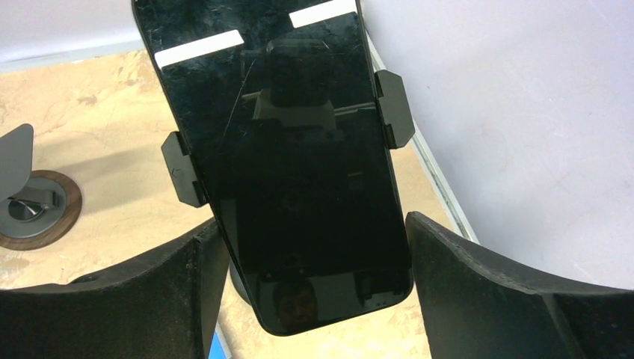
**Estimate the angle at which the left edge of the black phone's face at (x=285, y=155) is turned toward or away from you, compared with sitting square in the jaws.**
Toward by 7°

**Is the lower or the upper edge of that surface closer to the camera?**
Upper

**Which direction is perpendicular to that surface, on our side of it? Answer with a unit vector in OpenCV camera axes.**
[0.10, 0.24, -0.97]

